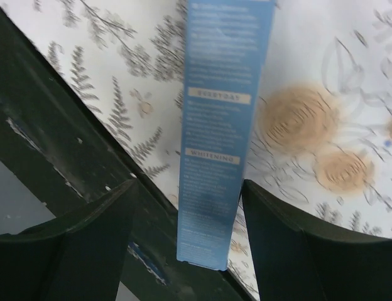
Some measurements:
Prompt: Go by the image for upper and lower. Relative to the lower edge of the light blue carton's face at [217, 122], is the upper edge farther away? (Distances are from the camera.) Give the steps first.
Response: Normal (right, down, forward): [-0.26, 0.43, -0.86]
Result: no

